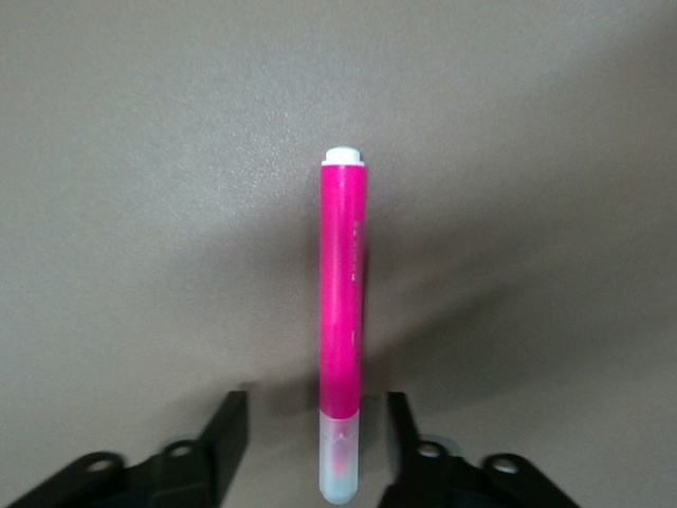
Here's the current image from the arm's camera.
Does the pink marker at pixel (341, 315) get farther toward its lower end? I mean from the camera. yes
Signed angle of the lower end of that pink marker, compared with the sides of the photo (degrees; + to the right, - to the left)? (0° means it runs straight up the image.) 0
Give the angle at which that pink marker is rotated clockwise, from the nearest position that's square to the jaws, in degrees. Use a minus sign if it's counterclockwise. 2
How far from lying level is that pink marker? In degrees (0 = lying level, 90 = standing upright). 2 degrees
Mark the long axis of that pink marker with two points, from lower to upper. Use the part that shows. (340, 503) and (342, 147)
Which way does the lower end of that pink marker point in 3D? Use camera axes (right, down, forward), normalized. x=-0.01, y=0.98, z=0.18
